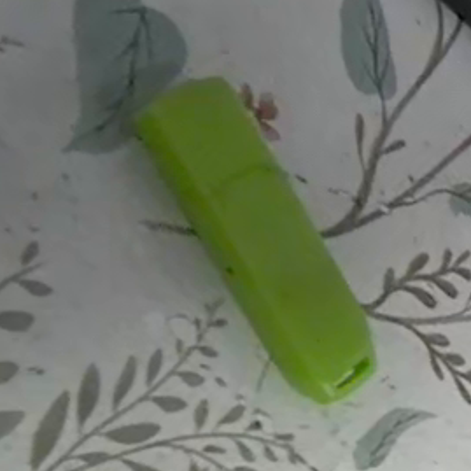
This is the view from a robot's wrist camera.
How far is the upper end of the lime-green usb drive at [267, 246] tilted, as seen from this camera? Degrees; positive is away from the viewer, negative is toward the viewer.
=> 1
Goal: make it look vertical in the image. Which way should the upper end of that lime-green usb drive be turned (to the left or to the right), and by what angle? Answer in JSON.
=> {"turn": "right", "degrees": 30}
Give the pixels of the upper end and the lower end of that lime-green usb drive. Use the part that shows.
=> [176, 84] and [351, 392]
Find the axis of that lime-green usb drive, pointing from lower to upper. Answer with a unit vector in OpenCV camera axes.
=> x=-0.46, y=-0.89, z=0.04
